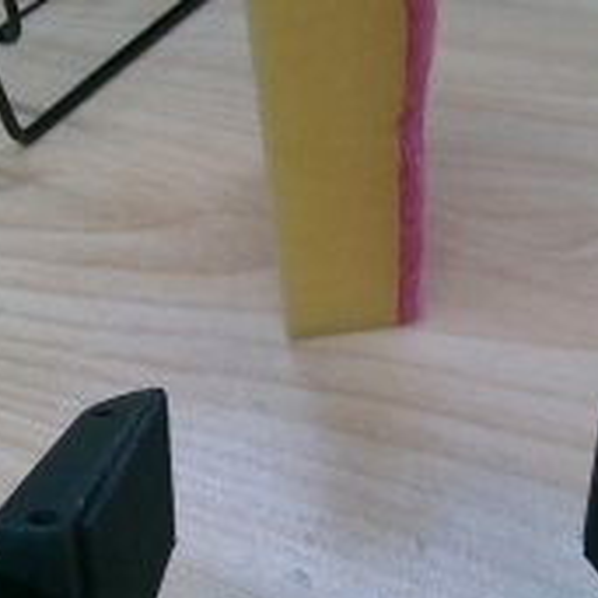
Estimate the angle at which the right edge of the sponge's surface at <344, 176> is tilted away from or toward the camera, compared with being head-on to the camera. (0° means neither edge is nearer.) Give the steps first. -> Normal (right, down, forward): x=0.05, y=0.71, z=-0.70
Result: away by 6°
